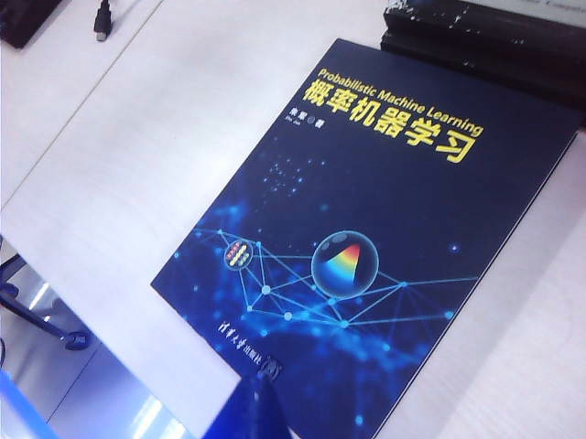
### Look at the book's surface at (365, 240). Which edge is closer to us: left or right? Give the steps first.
Normal (right, down, forward): x=-0.38, y=-0.36, z=-0.85
Result: the right edge

